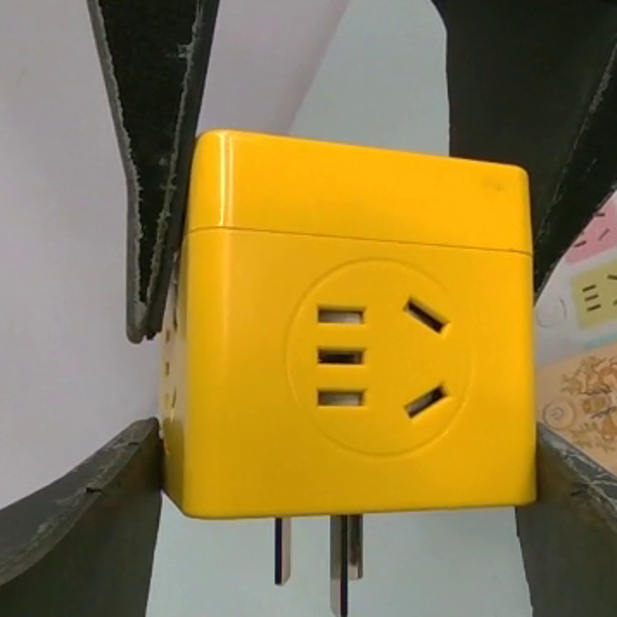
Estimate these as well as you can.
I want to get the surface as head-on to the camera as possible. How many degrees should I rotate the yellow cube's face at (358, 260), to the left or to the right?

Turn it 17° to the left.

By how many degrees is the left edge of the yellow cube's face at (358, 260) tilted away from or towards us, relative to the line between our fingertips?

16° towards us.

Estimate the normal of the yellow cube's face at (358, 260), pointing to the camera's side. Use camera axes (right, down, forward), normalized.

x=0.22, y=-0.08, z=-0.97

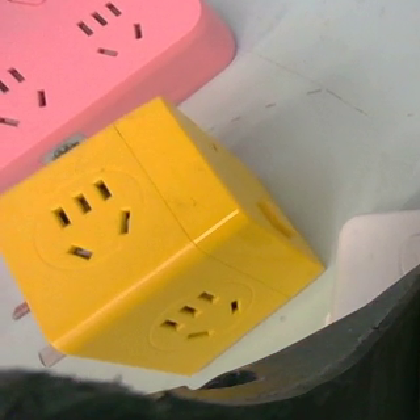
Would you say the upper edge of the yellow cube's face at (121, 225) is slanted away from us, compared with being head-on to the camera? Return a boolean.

True

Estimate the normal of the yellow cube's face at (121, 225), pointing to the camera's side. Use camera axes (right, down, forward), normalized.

x=-0.52, y=-0.37, z=-0.77

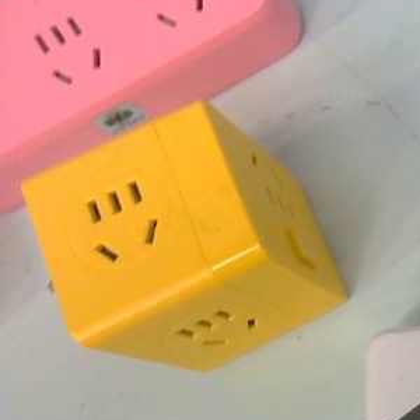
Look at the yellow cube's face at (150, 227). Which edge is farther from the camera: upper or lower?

The upper edge.

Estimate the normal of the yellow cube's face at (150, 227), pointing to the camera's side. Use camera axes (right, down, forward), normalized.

x=-0.54, y=-0.35, z=-0.76

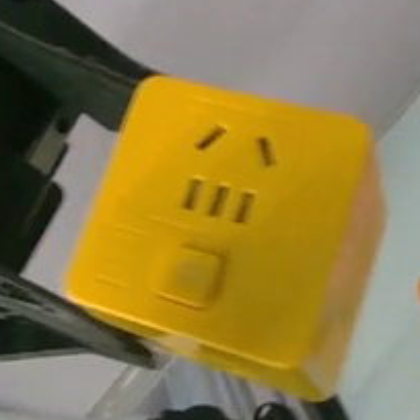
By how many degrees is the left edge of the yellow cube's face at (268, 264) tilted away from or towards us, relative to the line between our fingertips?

14° away from us.

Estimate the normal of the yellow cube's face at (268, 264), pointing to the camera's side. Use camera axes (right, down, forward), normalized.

x=-0.24, y=-0.30, z=-0.92

